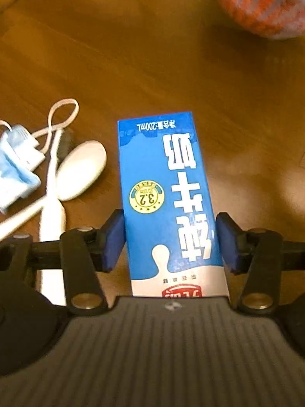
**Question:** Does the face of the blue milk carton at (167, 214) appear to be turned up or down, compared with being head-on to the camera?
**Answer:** up

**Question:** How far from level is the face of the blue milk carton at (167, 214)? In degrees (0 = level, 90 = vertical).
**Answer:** 3 deg

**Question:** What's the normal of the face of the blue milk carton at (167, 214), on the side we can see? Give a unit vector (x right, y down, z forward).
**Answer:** (-0.09, -0.30, -0.95)

